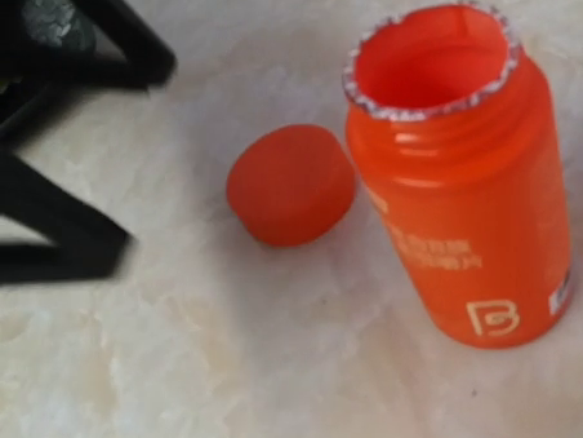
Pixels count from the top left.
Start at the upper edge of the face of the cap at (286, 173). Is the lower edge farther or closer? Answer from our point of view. Closer.
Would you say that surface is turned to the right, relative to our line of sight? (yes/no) No.
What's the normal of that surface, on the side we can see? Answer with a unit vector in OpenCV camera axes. (-0.38, -0.57, -0.73)
